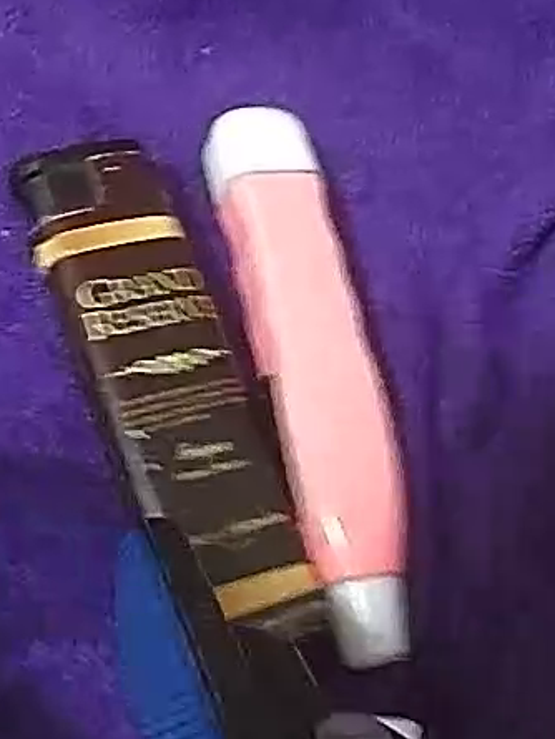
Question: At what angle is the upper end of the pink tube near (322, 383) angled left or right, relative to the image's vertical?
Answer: 15 deg left

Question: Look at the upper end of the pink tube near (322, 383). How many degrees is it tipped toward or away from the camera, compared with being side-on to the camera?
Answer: 20 deg away from the camera

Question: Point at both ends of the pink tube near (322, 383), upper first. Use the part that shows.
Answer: (239, 108) and (385, 663)

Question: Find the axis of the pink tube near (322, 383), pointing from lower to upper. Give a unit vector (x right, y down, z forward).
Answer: [-0.24, -0.91, 0.35]

